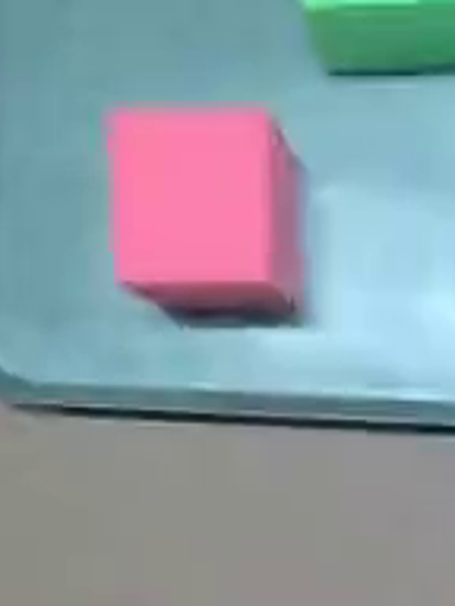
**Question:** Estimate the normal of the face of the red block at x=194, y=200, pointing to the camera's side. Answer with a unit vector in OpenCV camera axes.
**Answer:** (-0.22, -0.16, -0.96)

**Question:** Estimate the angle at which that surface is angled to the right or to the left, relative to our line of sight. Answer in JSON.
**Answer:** {"direction": "left", "degrees": 14}

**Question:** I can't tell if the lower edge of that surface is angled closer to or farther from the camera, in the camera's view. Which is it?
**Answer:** Closer.

